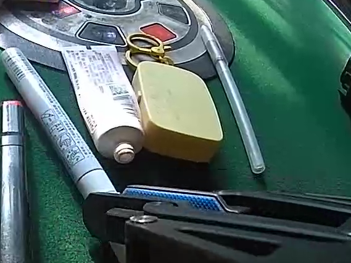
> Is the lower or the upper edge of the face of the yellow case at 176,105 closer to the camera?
the lower edge
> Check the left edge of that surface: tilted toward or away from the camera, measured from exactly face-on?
toward the camera
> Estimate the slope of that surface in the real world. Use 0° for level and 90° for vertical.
2 deg
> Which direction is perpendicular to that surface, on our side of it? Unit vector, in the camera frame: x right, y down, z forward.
x=0.36, y=-0.67, z=-0.65
